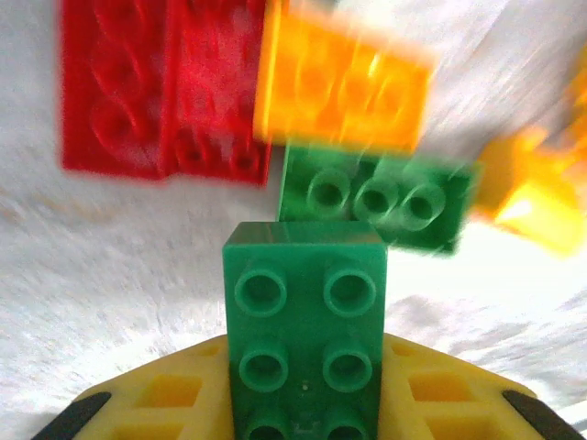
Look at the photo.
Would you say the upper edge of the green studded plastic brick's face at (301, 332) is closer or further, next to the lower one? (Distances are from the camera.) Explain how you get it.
Normal (right, down, forward): x=-0.01, y=0.17, z=-0.99
Result: closer
